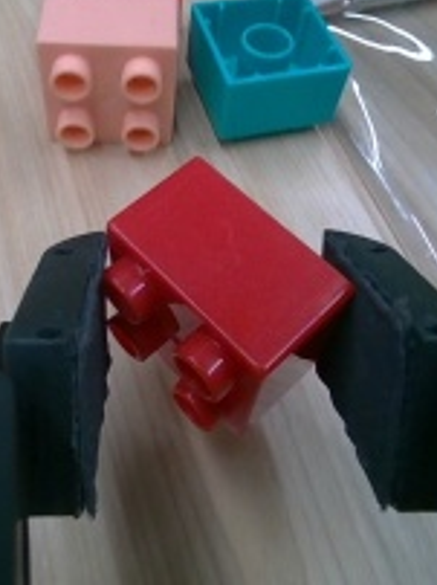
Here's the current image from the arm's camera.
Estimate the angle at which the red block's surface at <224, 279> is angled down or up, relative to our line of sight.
27 deg up
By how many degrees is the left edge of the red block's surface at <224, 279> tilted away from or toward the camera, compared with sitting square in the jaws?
0 deg
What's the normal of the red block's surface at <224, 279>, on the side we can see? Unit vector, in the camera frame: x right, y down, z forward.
x=0.08, y=-0.43, z=-0.90
